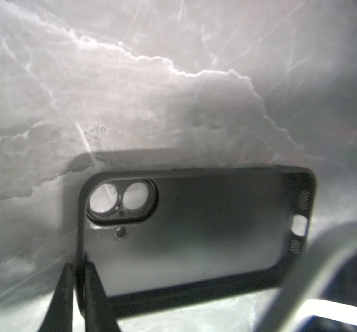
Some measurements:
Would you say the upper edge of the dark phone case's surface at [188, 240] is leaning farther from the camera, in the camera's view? no
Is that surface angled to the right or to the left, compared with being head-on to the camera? right
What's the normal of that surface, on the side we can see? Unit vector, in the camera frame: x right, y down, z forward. (0.63, 0.15, -0.76)
